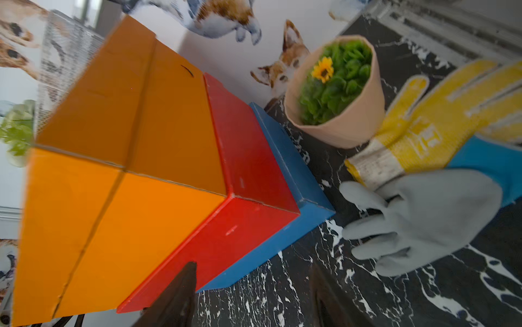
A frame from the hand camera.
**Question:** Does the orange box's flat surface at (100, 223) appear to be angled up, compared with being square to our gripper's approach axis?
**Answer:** no

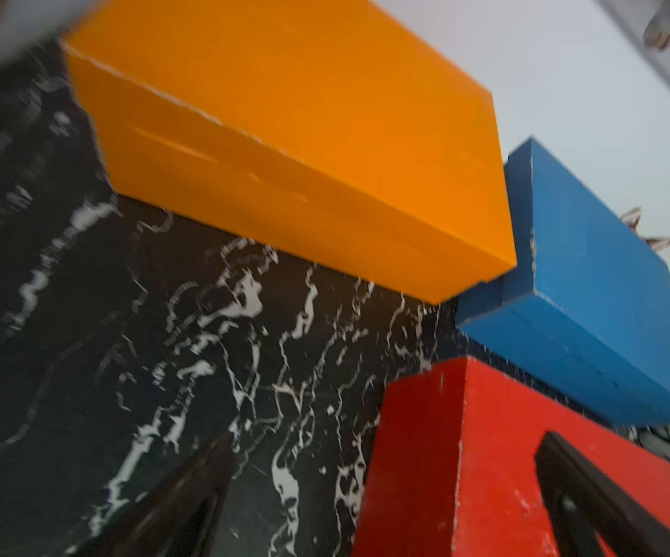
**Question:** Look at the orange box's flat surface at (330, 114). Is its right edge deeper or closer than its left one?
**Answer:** deeper

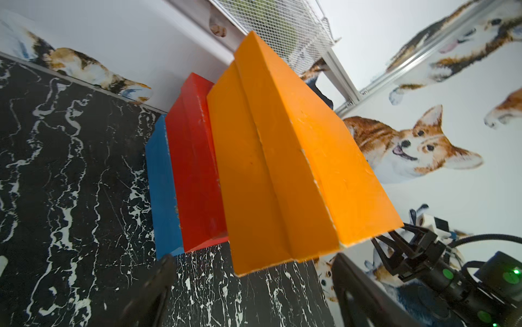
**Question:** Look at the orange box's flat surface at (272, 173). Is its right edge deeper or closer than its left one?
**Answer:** closer

